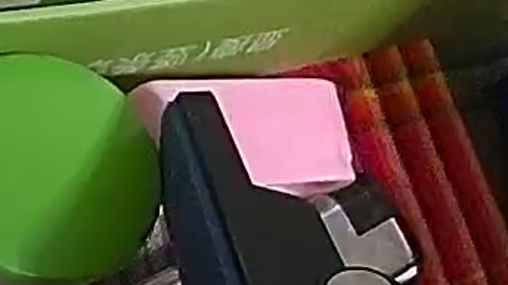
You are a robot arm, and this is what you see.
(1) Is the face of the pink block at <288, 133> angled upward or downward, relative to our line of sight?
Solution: Up.
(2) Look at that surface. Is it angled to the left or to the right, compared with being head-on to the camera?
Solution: Right.
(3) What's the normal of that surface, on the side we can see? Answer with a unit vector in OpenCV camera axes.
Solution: [0.62, -0.28, -0.73]
